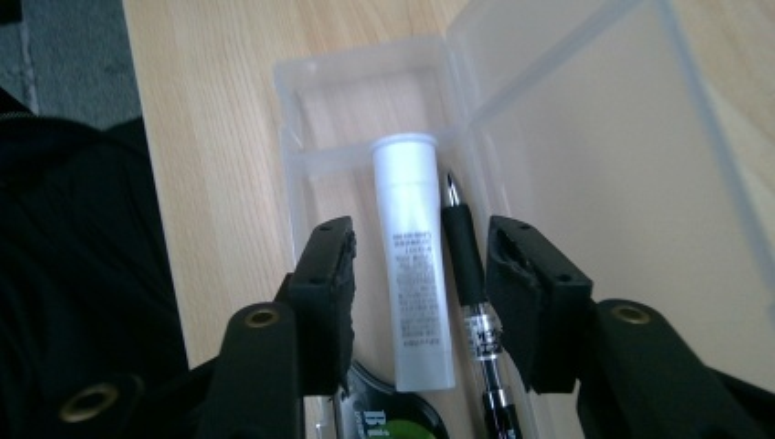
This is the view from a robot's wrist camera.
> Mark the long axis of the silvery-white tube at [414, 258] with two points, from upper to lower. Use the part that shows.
[405, 134] and [424, 389]
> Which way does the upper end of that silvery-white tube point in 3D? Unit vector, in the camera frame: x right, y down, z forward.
[-0.06, -0.99, 0.15]
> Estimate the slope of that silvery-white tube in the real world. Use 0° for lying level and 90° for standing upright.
4°
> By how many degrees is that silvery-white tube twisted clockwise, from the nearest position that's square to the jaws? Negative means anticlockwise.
-4
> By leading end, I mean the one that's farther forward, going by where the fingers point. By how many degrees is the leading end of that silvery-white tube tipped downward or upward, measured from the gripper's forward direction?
upward by 63°
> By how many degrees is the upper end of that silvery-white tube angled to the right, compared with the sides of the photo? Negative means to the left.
-4
